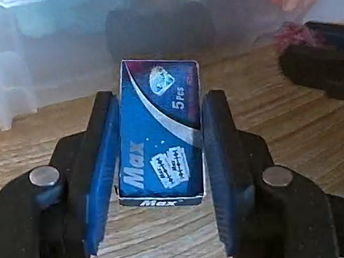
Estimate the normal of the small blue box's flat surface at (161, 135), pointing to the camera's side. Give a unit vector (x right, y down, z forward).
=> [0.08, -0.26, -0.96]
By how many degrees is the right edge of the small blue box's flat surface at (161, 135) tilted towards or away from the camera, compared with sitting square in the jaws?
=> Away from the camera by 2°.
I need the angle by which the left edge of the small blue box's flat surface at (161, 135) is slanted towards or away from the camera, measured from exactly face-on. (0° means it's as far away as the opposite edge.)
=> Towards the camera by 3°.
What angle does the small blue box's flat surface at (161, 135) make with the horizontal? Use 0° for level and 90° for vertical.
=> 12°.
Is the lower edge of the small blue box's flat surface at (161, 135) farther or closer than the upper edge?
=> Closer.
